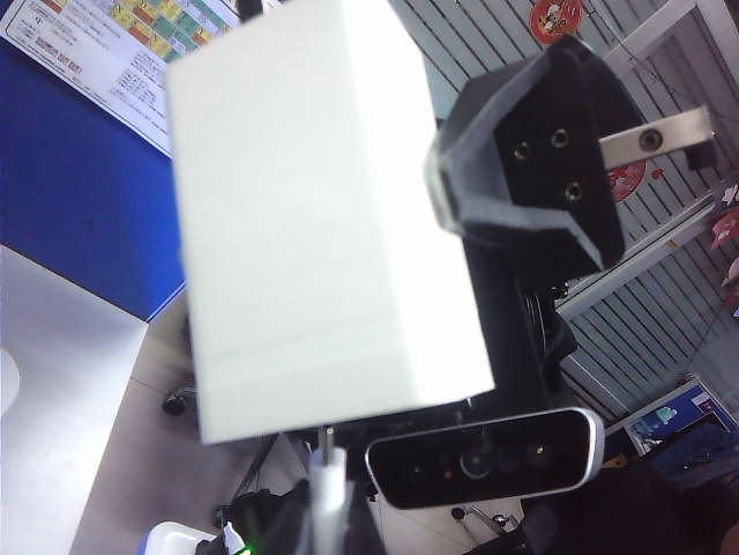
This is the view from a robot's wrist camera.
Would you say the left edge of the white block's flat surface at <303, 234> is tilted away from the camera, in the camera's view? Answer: yes
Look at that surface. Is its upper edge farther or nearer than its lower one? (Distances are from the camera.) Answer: farther
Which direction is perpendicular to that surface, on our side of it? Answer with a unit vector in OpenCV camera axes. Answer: x=-0.38, y=-0.13, z=-0.91
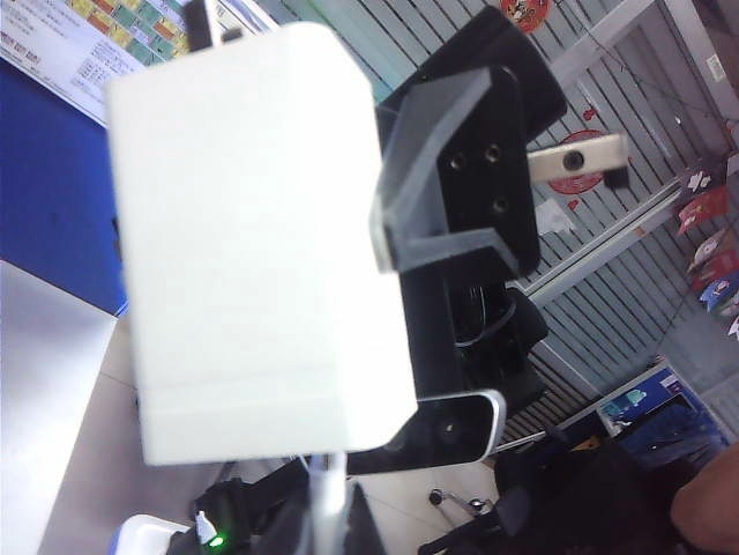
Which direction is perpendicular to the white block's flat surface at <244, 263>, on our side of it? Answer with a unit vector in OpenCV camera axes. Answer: x=-0.28, y=-0.06, z=-0.96
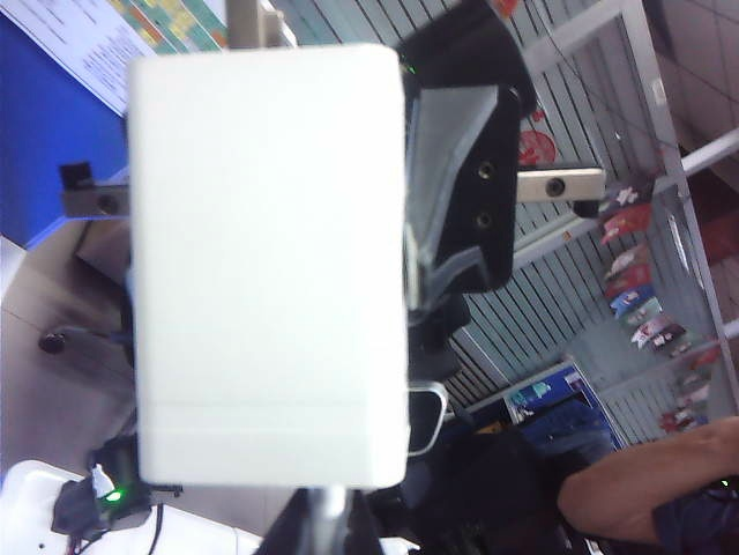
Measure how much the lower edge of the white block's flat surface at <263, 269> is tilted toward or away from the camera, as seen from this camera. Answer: 5 deg away
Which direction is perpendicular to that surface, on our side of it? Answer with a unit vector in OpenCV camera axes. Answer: x=-0.05, y=0.10, z=-0.99
